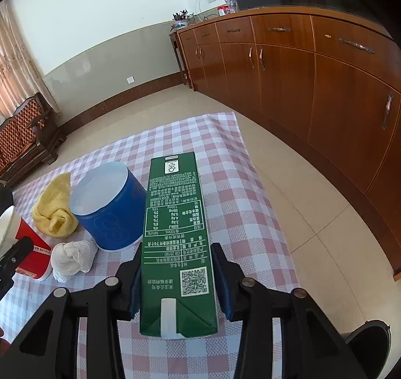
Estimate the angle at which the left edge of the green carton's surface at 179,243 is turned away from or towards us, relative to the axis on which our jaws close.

9 deg away

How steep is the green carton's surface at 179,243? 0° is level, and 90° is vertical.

7 deg

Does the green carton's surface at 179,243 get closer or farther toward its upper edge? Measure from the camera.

farther

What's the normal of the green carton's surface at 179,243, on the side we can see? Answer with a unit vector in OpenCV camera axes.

[-0.05, -0.65, -0.76]

